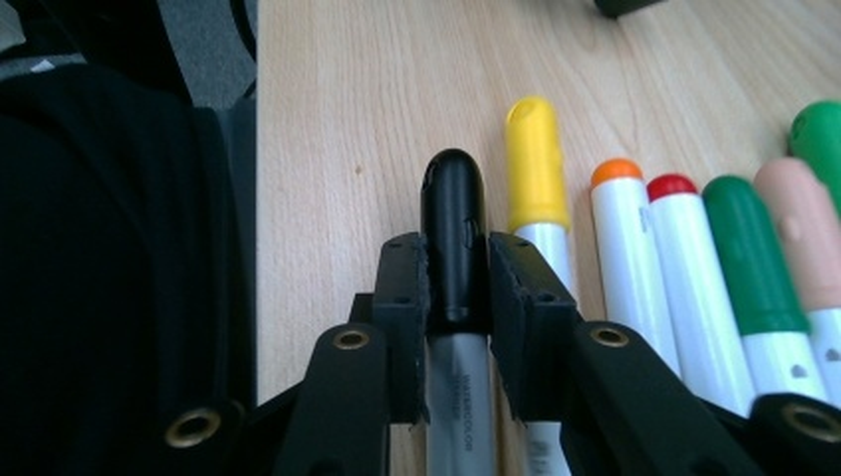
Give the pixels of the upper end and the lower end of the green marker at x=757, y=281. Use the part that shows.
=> x=723, y=176 and x=796, y=400
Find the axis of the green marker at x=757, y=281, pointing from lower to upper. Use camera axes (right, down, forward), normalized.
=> (0.02, -0.91, 0.42)
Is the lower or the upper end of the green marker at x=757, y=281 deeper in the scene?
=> upper
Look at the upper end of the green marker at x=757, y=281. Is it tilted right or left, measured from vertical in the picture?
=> left
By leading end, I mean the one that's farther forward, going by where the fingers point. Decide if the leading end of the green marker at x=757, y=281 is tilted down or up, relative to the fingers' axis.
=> up
